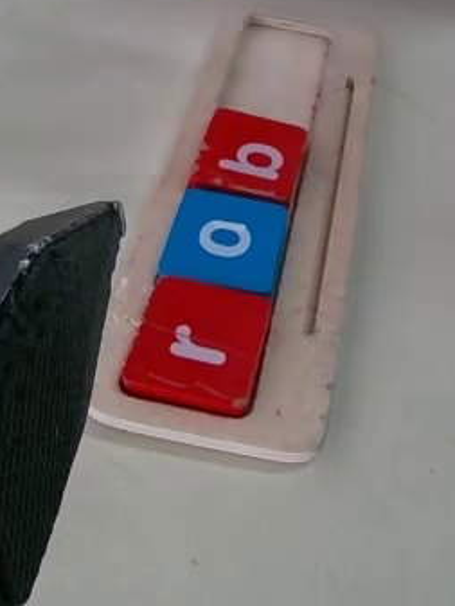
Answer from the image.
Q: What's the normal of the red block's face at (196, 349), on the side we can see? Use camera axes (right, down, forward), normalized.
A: (0.02, -0.51, -0.86)
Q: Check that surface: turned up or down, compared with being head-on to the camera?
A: Up
